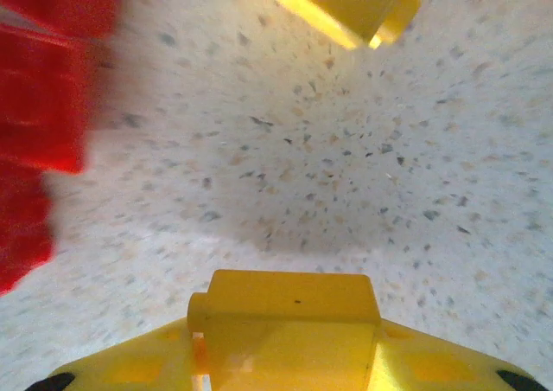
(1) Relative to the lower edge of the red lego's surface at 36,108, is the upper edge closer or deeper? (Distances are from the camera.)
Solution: closer
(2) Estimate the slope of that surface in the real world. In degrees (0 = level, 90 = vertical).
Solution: 2 deg
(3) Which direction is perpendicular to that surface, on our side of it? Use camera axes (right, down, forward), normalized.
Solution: (-0.06, 0.38, -0.92)
